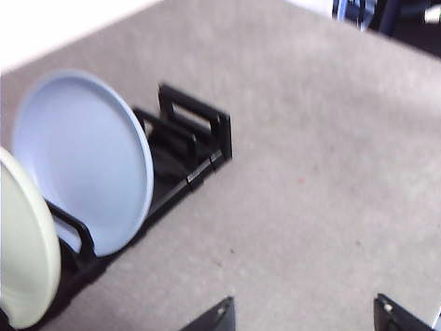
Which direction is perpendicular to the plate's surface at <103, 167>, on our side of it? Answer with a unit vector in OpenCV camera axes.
x=-0.38, y=-0.01, z=-0.92
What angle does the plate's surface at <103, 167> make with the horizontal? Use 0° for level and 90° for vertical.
49 deg.
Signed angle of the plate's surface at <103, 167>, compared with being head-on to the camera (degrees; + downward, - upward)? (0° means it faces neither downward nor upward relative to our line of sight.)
0
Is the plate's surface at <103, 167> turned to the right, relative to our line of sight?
Nope.
